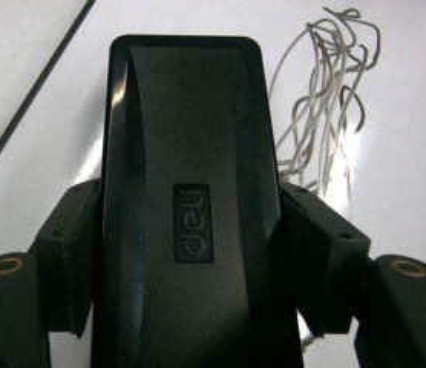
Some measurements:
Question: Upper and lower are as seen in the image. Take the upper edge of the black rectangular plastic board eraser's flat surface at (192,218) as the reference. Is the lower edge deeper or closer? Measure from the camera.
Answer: Closer

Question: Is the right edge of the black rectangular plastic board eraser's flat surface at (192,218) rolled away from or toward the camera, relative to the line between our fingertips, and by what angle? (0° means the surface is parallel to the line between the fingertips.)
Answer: Away from the camera by 1°

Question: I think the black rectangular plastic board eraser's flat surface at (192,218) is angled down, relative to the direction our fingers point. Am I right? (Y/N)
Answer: N

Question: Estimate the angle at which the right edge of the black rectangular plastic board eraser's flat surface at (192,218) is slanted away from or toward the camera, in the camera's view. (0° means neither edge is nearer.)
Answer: Away from the camera by 7°

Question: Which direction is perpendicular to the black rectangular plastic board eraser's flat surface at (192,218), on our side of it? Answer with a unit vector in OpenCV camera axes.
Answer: x=0.18, y=-0.33, z=-0.93

